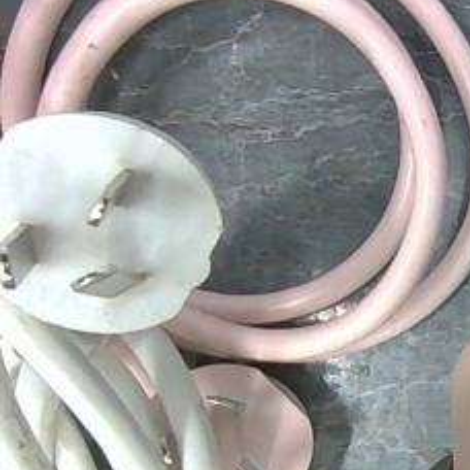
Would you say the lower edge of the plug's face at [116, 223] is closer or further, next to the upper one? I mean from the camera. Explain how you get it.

Normal (right, down, forward): x=-0.06, y=0.16, z=-0.99
Result: Further.

